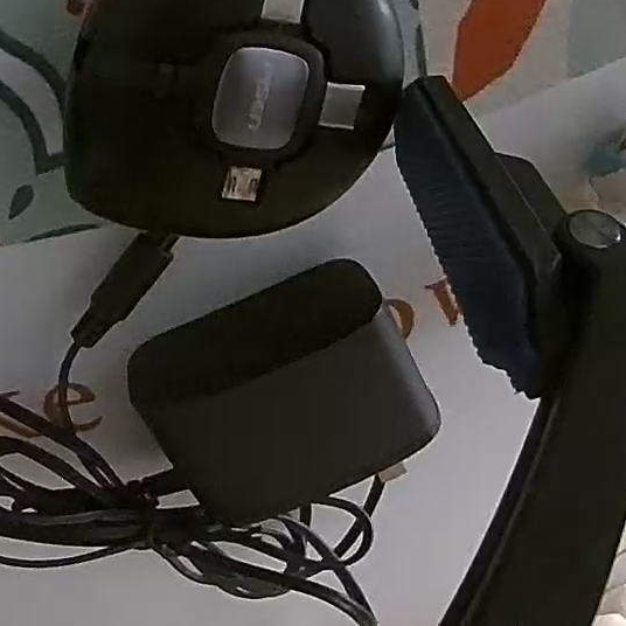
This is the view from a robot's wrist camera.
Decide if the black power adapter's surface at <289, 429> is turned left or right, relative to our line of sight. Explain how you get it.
Normal (right, down, forward): (0.27, 0.50, -0.82)
Result: Right
